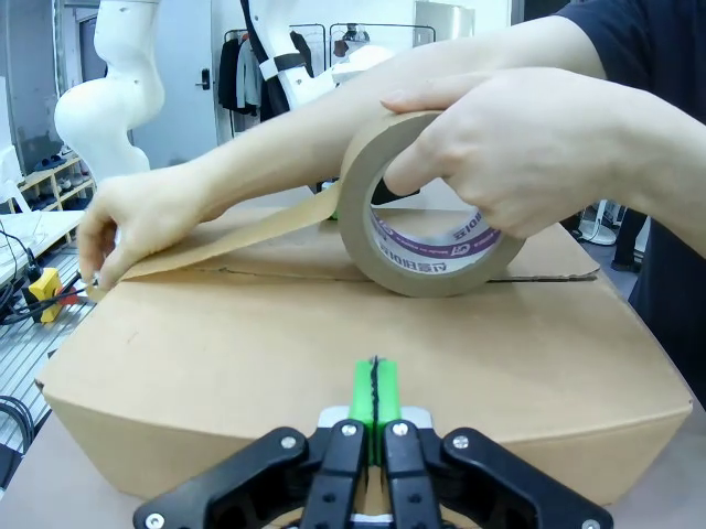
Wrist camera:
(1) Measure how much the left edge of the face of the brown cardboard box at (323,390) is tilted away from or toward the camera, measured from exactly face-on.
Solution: 4 degrees away
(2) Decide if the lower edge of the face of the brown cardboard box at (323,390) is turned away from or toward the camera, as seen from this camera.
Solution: Toward
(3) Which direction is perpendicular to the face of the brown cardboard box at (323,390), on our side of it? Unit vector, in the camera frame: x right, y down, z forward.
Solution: (0.00, -0.87, -0.50)
